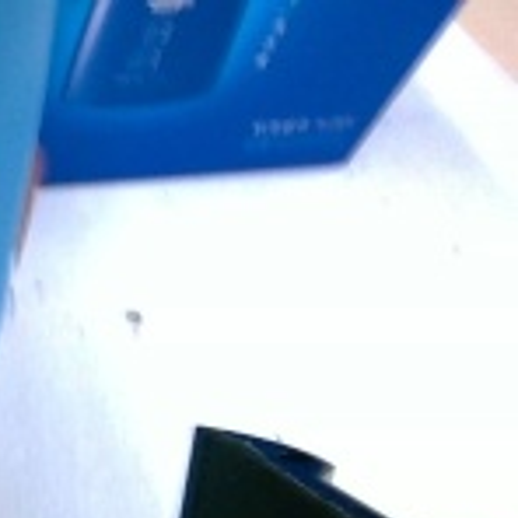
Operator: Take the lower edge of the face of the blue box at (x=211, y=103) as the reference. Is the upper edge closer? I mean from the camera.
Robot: yes
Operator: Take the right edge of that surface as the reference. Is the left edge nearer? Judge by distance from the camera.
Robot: yes
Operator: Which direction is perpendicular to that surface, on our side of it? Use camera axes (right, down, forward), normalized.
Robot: (0.36, 0.72, -0.59)
